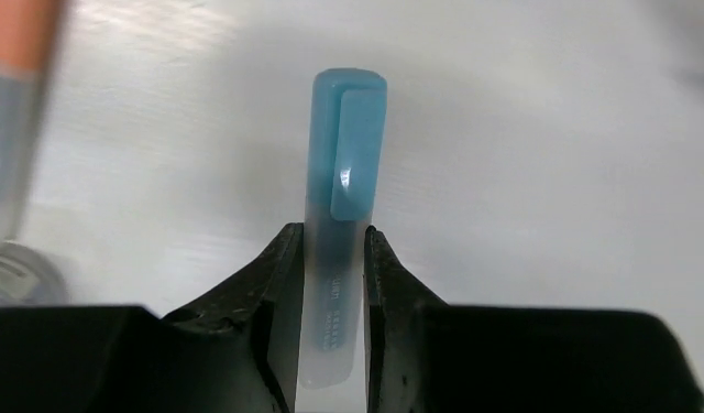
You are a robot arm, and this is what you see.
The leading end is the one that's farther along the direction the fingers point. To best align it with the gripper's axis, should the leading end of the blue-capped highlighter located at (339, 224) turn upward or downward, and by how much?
Turn it downward by 59°
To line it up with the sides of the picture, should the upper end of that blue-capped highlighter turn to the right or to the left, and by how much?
Turn it to the left by 4°
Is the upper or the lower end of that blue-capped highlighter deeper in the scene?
The lower end
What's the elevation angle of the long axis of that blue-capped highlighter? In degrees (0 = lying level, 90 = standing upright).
6°
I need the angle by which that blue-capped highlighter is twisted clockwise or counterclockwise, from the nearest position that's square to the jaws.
Clockwise by 5°
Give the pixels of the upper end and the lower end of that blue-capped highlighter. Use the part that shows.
(351, 68) and (326, 389)
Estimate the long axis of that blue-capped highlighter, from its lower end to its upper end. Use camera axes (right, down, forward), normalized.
[0.08, -0.92, -0.37]
